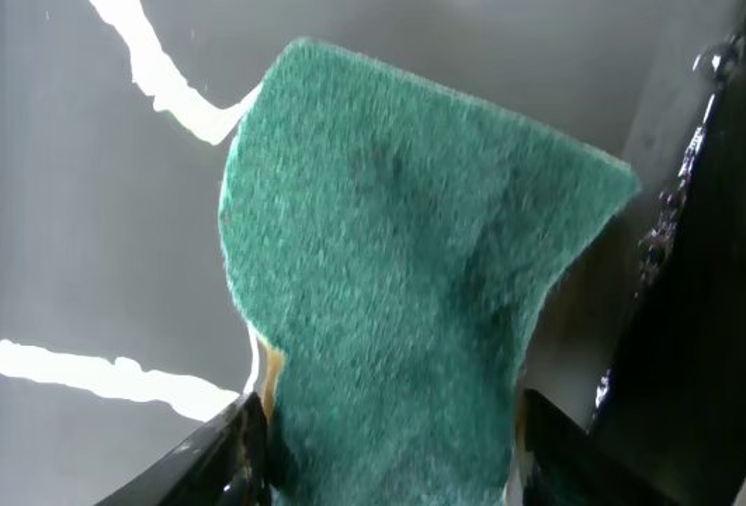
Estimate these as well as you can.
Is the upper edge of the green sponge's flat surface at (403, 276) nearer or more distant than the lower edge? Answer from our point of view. nearer
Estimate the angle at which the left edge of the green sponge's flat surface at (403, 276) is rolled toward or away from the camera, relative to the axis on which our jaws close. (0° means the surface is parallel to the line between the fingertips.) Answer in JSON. {"direction": "none", "degrees": 0}
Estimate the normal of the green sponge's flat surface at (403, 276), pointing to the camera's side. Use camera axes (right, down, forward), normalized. [-0.05, 0.18, -0.98]
